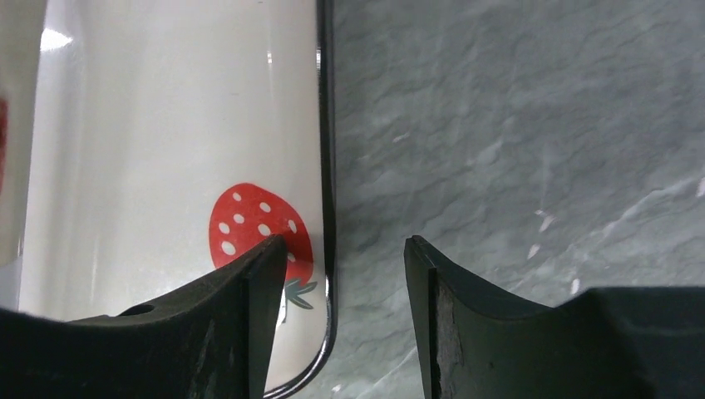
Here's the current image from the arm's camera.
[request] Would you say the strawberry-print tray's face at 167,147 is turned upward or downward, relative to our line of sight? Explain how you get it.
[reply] Normal (right, down, forward): [0.07, 0.28, -0.96]
Result: down
